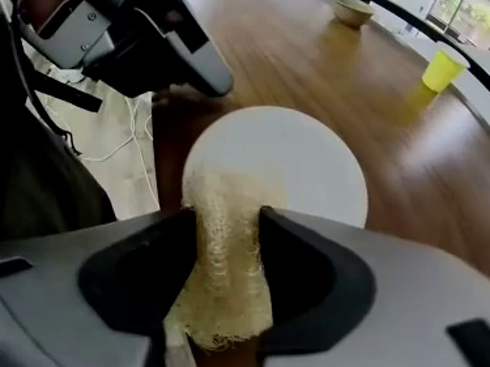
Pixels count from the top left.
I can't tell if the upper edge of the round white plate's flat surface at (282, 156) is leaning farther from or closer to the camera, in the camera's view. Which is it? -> Farther from the camera.
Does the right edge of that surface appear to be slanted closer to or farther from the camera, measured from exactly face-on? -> Farther from the camera.
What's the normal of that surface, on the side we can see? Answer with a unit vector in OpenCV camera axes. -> [0.19, -0.28, -0.94]
